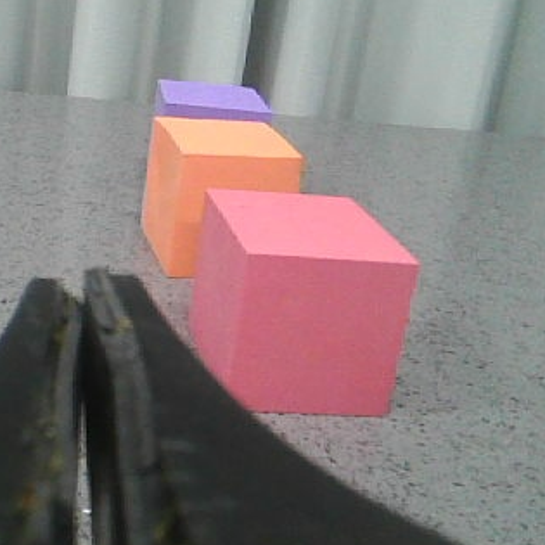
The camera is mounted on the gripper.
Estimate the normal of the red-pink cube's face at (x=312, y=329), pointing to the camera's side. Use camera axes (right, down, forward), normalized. x=0.26, y=0.45, z=-0.86
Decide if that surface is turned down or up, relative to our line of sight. down
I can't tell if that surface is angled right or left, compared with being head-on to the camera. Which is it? right
